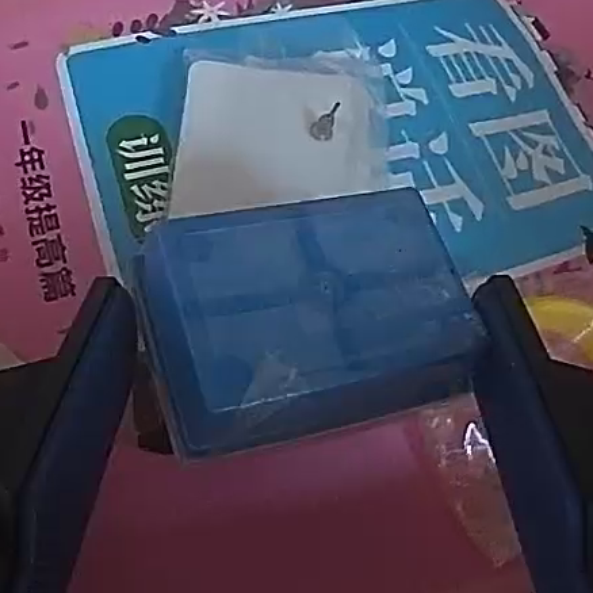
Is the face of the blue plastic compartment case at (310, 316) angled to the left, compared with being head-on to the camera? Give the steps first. Normal (right, down, forward): x=0.20, y=-0.42, z=-0.88
Result: no
